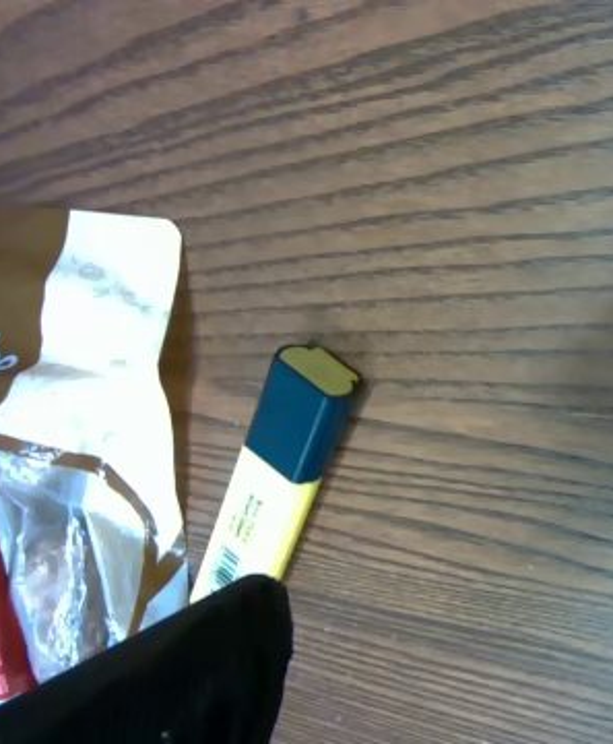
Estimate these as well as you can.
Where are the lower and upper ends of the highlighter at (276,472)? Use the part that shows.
(225,608) and (323,349)
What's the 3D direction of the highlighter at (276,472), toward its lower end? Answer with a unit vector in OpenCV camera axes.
x=-0.26, y=0.77, z=0.58
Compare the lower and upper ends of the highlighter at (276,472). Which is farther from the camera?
lower
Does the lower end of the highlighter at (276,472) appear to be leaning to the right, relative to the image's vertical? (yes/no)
no
